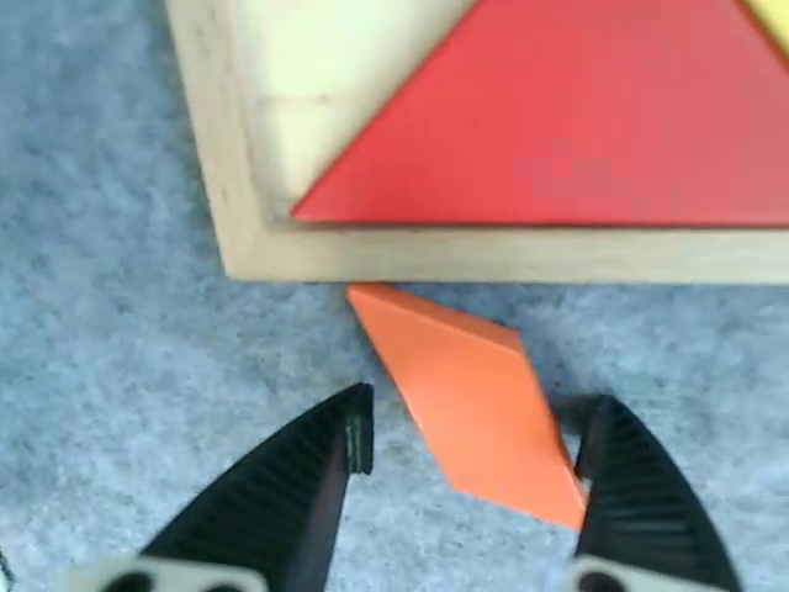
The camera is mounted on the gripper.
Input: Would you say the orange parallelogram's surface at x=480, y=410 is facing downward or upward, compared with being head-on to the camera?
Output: Down
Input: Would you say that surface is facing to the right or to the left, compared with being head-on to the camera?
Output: Left
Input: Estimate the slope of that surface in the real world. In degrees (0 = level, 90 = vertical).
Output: 8 degrees
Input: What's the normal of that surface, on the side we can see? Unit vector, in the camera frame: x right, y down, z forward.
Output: [-0.23, 0.52, -0.82]
